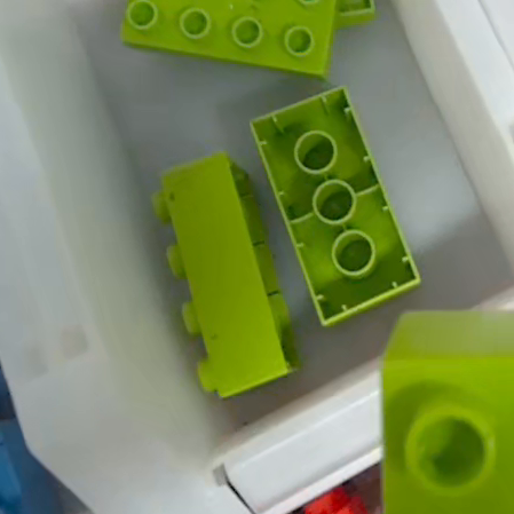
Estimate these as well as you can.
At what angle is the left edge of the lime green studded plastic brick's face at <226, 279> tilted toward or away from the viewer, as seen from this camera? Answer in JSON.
{"direction": "away", "degrees": 14}

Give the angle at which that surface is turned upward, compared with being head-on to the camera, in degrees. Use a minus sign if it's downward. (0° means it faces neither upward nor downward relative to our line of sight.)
5

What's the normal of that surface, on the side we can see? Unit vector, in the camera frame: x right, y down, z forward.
x=-0.21, y=-0.11, z=-0.97

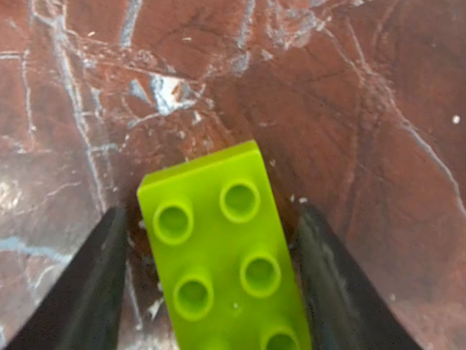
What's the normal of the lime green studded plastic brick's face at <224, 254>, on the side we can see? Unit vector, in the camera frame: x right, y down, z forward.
x=0.04, y=0.28, z=-0.96

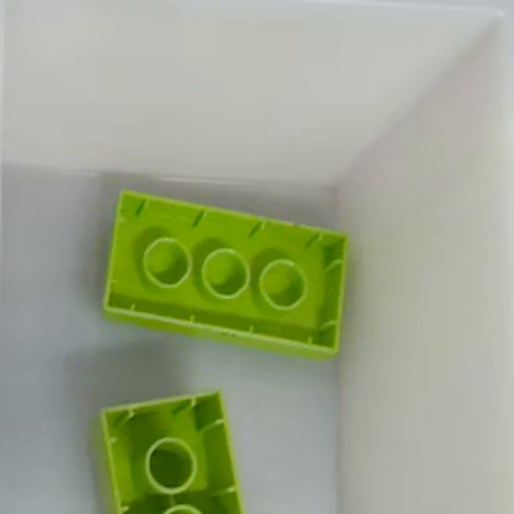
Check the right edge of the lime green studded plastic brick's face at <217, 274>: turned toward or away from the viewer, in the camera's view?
away

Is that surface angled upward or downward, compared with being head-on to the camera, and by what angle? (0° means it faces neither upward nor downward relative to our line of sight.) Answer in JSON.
{"direction": "up", "degrees": 11}

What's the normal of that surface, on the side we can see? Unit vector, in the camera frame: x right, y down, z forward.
x=0.32, y=-0.19, z=-0.93

